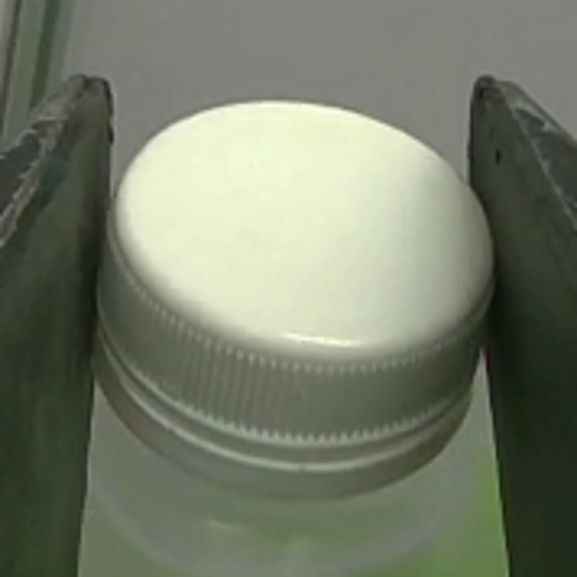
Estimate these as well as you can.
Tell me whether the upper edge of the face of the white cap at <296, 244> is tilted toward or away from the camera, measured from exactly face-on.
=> Away
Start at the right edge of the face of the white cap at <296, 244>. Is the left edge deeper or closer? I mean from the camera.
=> Closer
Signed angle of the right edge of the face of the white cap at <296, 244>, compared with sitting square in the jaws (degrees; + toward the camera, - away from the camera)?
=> -8
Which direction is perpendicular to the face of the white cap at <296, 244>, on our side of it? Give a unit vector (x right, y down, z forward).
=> x=0.12, y=-0.71, z=-0.70
